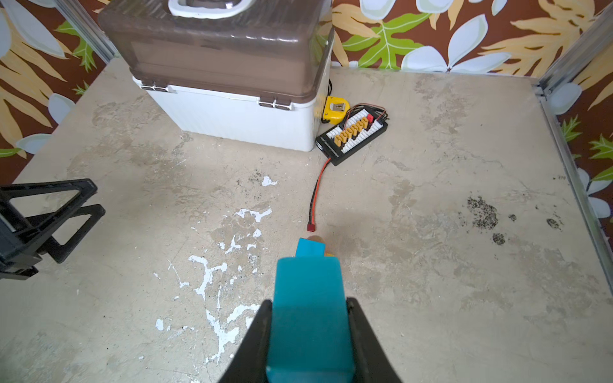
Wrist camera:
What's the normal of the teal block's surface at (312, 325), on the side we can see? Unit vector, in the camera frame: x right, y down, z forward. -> (-0.01, -0.81, -0.59)
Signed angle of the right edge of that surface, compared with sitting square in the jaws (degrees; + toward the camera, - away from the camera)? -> 1
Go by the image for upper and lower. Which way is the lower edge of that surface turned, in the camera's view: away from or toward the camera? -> toward
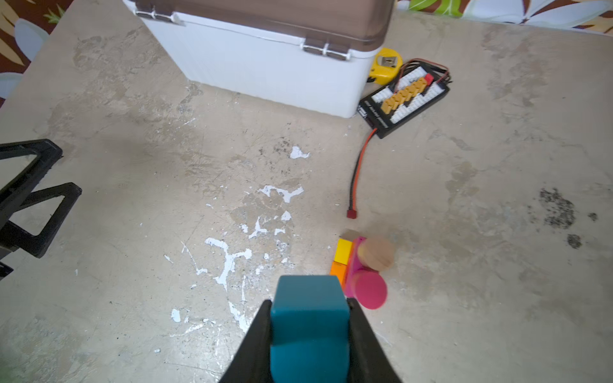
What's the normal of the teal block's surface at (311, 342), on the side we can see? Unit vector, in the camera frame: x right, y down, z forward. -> (0.03, -0.03, -1.00)
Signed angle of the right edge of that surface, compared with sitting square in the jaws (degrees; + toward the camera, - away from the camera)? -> -1
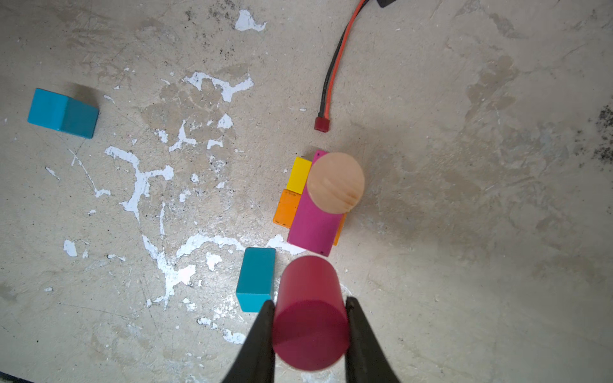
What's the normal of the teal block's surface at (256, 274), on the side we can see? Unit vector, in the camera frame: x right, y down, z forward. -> (0.03, -0.71, -0.70)
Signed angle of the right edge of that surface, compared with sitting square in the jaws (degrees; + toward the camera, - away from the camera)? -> -2
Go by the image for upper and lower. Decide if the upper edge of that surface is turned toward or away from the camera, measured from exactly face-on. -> away
